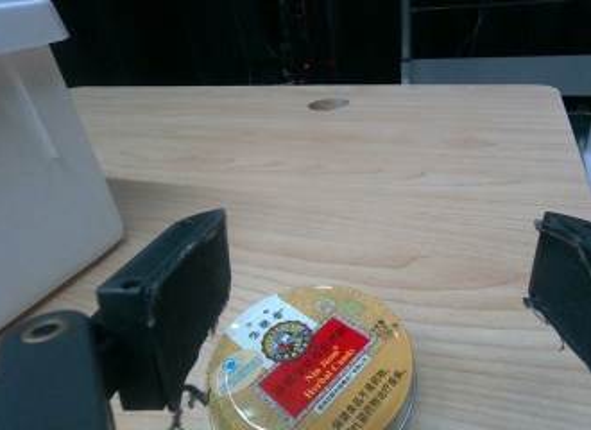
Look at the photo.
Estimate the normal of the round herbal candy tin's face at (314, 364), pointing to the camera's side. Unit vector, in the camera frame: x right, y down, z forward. x=-0.15, y=-0.84, z=-0.53
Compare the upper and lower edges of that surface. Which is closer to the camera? The lower edge
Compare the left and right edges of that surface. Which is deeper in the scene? The left edge
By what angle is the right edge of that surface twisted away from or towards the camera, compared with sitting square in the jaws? 6 deg towards the camera
